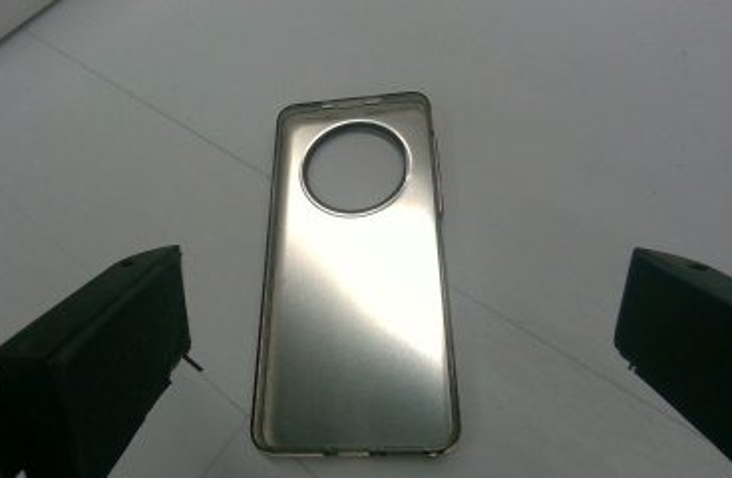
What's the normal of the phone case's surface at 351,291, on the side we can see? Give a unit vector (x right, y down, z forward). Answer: [-0.13, -0.42, -0.90]
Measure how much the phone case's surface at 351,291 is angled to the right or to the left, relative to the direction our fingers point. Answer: left by 11°
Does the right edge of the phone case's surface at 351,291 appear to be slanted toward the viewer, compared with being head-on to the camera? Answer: yep
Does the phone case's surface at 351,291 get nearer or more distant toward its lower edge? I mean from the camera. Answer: nearer
